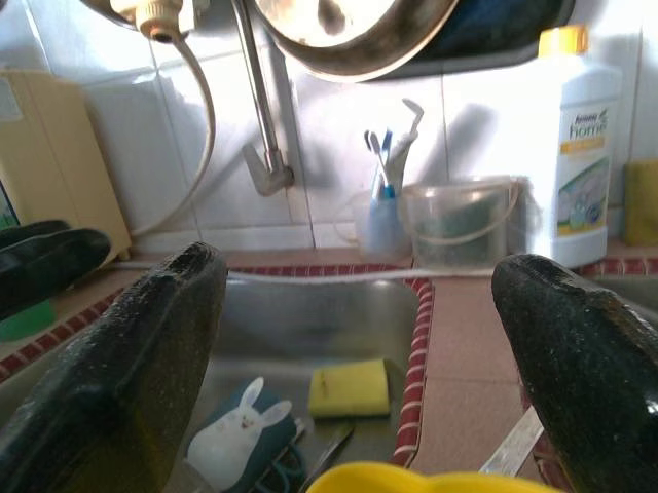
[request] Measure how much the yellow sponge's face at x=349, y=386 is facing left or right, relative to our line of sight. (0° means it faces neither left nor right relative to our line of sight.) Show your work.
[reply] Normal (right, down, forward): (-0.25, -0.80, -0.54)
Result: 16° left.
